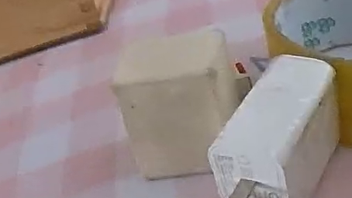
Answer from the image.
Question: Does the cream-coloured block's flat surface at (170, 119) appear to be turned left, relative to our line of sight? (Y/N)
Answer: Y

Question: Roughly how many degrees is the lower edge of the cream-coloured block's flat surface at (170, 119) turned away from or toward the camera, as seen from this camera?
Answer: 41 degrees away.

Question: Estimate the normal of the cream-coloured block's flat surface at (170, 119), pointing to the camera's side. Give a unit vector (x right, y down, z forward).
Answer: x=-0.15, y=0.62, z=-0.77

